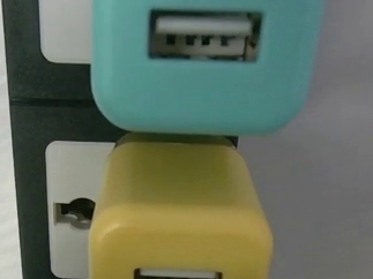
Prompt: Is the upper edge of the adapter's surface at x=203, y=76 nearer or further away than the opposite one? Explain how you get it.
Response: Normal (right, down, forward): x=0.03, y=0.26, z=-0.97
Result: nearer

